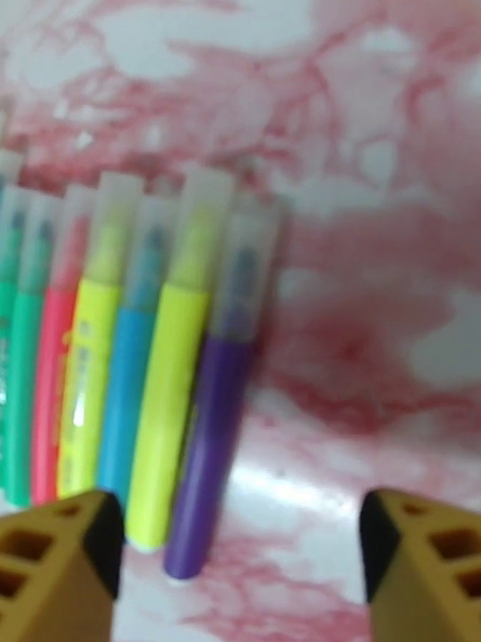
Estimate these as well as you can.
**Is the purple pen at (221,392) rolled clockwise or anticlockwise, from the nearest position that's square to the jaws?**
clockwise

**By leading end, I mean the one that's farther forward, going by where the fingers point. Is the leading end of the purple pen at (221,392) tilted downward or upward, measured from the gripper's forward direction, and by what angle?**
upward by 64 degrees

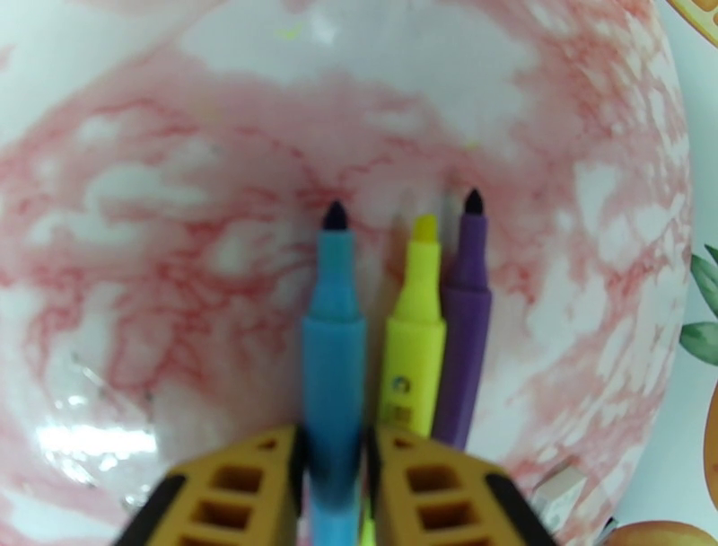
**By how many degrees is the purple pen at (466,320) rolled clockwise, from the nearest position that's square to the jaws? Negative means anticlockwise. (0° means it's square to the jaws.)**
4

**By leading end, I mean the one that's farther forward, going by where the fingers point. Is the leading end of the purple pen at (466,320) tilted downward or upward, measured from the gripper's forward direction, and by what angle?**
upward by 63 degrees

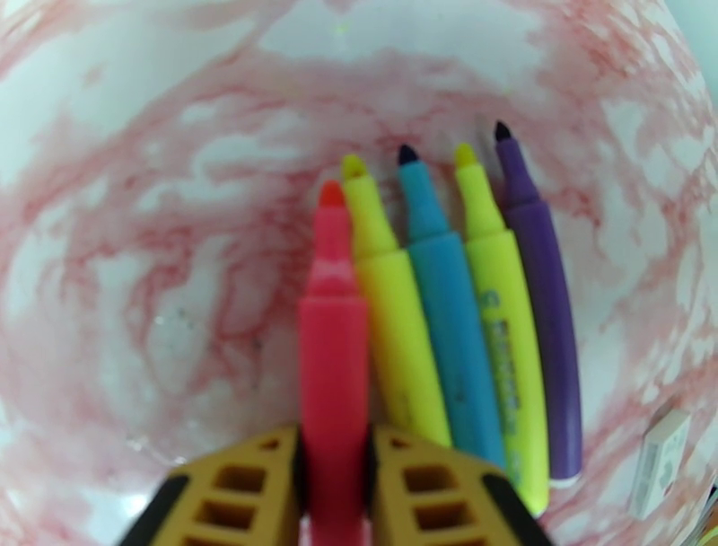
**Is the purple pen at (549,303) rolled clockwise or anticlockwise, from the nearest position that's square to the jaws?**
anticlockwise

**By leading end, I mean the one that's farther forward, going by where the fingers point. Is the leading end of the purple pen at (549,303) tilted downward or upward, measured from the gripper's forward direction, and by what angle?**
upward by 58 degrees

